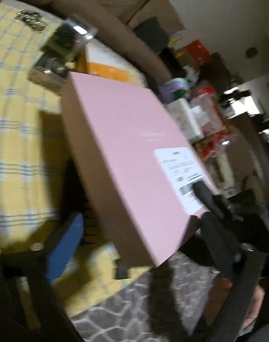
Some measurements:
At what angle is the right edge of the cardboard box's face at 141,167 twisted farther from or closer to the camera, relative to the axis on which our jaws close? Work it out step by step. Normal (right, down, forward): (0.54, -0.46, -0.70)
Line between the fingertips: (1.00, 0.01, -0.03)
Result: 34° farther
